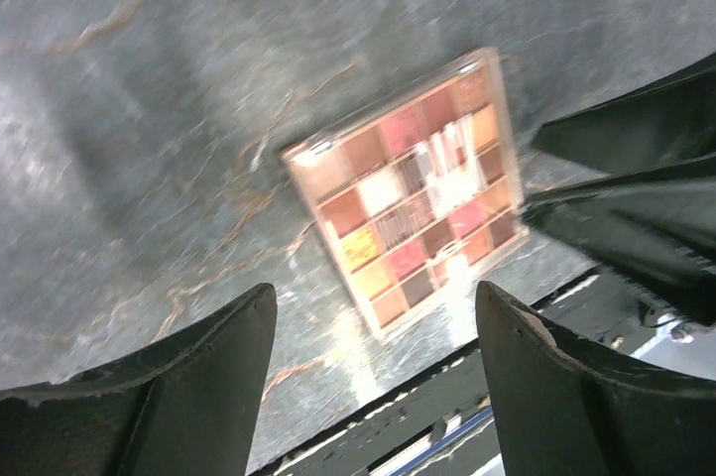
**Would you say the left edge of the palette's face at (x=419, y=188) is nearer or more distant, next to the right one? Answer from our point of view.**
nearer

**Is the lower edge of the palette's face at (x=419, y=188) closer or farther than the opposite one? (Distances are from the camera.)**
farther

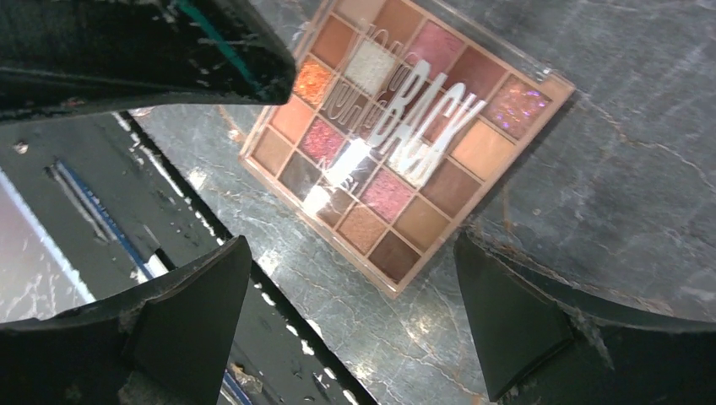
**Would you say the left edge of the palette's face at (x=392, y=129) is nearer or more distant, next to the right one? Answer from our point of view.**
more distant

